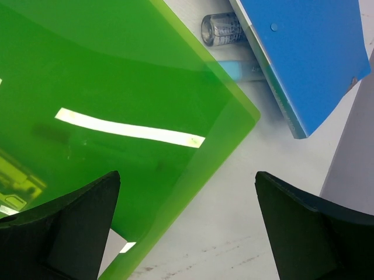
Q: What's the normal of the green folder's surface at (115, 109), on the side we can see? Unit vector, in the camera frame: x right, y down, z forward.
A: x=0.36, y=0.02, z=-0.93
